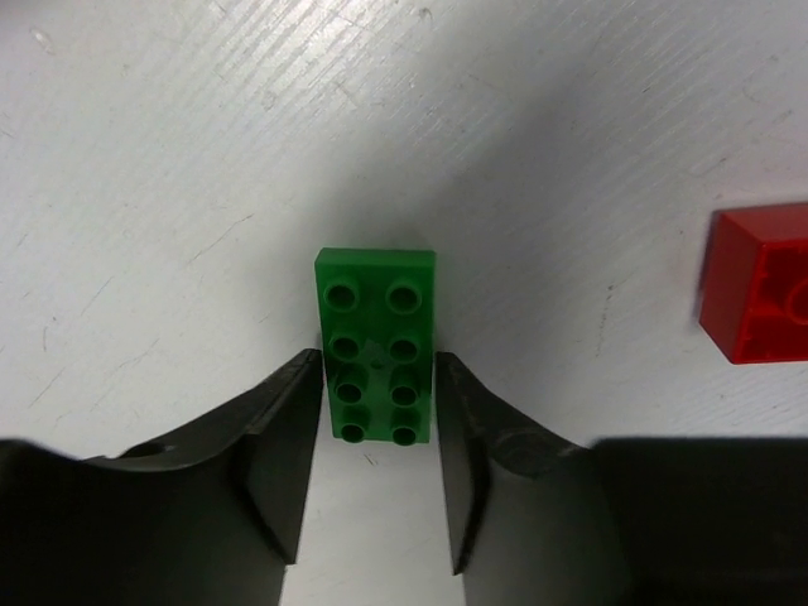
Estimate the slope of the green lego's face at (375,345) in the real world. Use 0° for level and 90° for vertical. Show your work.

Normal (right, down, forward): [-0.05, 0.48, -0.88]
Up: [-0.08, 0.50, -0.86]
Result: 2 degrees

